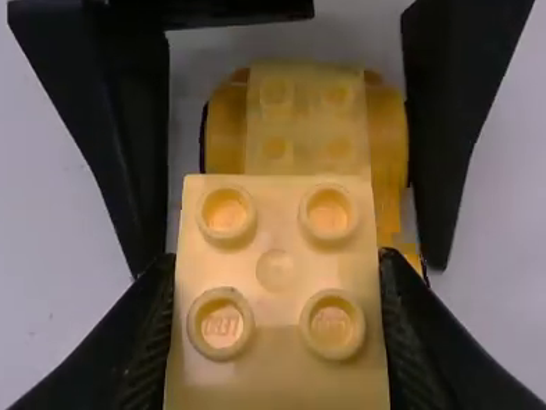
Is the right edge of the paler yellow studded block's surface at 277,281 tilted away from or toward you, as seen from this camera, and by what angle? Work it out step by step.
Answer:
Normal (right, down, forward): (-0.01, -0.30, -0.95)
Result: 0 degrees
